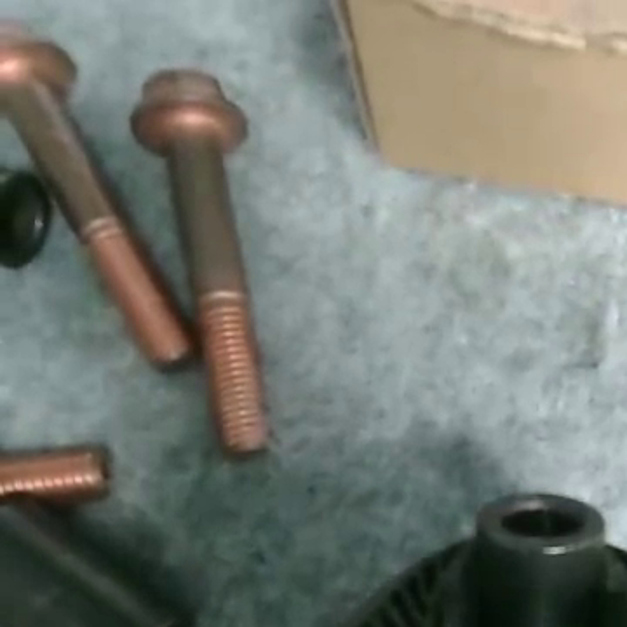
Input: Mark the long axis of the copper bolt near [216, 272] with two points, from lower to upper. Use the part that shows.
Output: [250, 453] and [179, 70]
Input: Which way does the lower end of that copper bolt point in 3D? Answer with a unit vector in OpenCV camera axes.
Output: x=0.16, y=0.92, z=-0.37
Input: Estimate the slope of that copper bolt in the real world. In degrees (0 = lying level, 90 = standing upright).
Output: 4°.
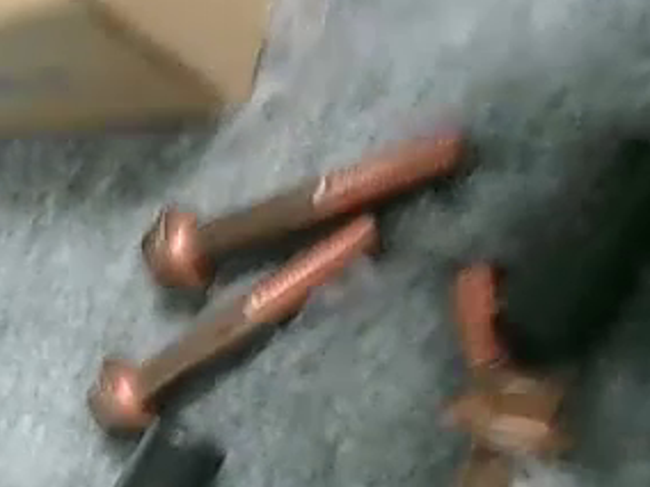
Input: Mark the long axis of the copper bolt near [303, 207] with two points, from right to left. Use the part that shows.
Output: [464, 143] and [148, 268]
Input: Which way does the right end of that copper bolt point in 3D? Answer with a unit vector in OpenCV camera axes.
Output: x=0.83, y=-0.30, z=-0.47
